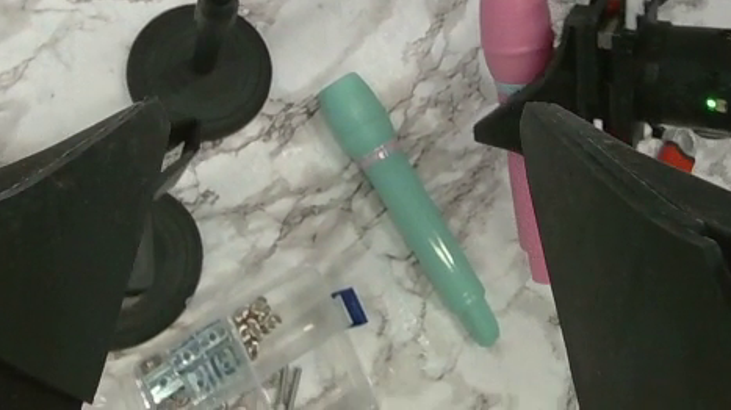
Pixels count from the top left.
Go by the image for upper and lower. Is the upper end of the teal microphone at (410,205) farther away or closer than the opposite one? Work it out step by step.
Ends: upper (336,81); lower (493,344)
Axis, lower to upper (right, down, forward): [-0.52, -0.84, -0.15]
Result: closer
